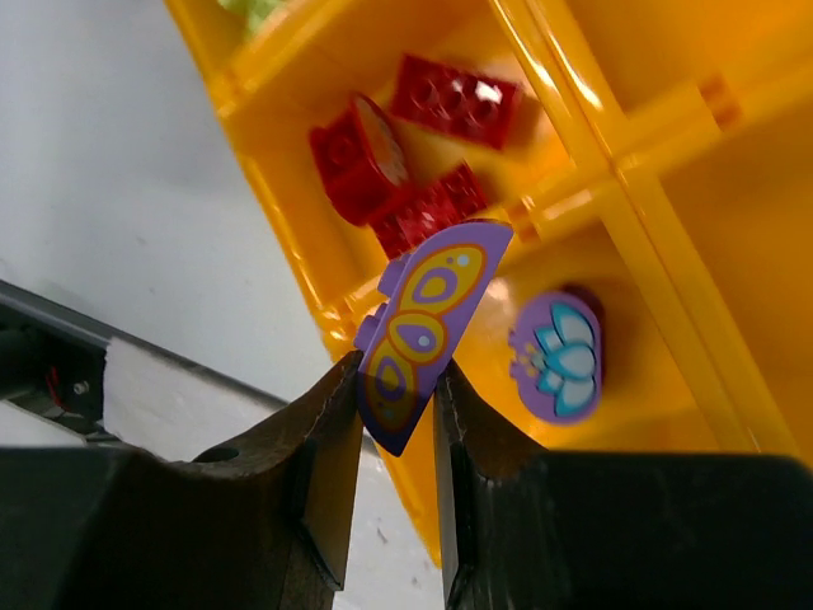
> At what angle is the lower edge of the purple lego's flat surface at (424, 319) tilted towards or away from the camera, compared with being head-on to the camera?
Away by 16°
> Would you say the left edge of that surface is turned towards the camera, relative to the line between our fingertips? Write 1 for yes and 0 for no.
0
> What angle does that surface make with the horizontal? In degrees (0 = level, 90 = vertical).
15°
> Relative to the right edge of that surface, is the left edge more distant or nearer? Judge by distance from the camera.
More distant
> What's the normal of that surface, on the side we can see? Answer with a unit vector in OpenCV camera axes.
x=-0.22, y=0.24, z=-0.95
